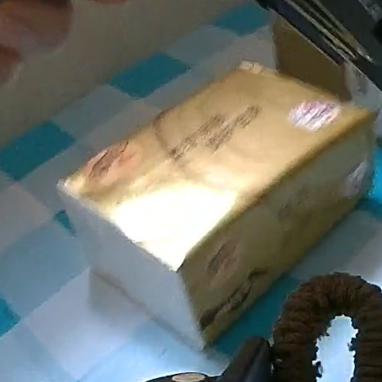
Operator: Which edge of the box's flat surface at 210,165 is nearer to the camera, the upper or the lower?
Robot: Lower
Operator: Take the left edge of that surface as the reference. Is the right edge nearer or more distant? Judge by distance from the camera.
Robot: Nearer
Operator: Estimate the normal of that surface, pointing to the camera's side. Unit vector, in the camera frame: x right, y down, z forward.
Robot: [-0.20, -0.73, -0.66]
